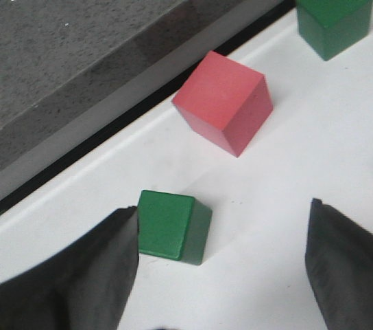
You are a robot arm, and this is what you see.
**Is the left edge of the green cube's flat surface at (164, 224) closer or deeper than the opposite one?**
deeper

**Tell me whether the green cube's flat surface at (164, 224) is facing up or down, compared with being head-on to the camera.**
up

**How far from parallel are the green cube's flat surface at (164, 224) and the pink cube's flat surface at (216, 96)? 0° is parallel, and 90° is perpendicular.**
1°

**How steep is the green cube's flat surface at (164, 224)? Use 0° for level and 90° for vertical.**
0°

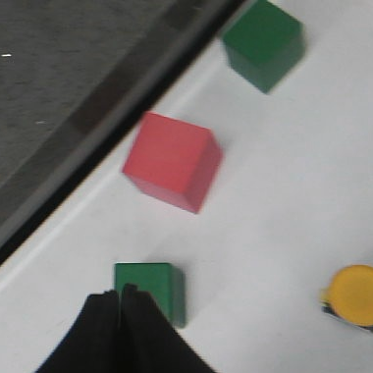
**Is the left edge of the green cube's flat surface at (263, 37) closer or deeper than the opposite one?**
deeper

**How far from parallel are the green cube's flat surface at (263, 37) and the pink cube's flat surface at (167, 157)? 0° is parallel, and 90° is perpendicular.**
2°

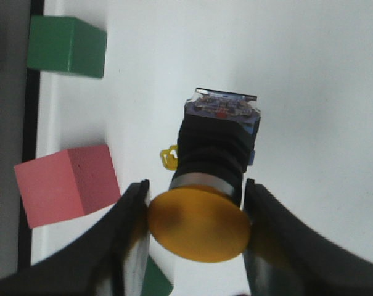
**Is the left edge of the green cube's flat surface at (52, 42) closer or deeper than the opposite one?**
deeper

